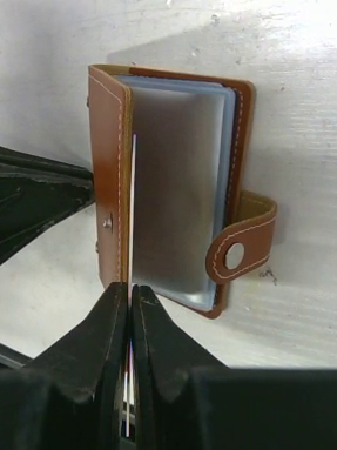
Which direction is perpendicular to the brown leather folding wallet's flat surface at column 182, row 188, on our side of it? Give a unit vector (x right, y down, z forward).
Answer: [-0.47, 0.35, -0.81]
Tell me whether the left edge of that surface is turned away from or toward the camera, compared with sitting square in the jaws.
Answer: away from the camera
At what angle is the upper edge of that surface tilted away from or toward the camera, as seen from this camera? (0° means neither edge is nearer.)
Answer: toward the camera by 19°
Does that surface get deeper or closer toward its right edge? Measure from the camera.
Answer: closer
